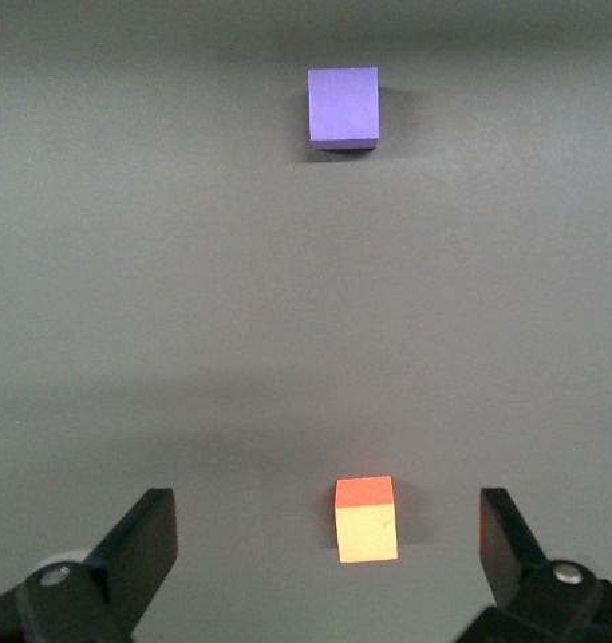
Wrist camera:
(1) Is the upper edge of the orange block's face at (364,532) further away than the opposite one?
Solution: No
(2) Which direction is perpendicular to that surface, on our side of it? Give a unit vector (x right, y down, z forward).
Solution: [-0.08, 0.17, -0.98]
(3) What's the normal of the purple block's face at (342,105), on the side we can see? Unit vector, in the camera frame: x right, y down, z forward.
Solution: [-0.10, 0.19, -0.98]
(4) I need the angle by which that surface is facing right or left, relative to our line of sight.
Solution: Left by 2°
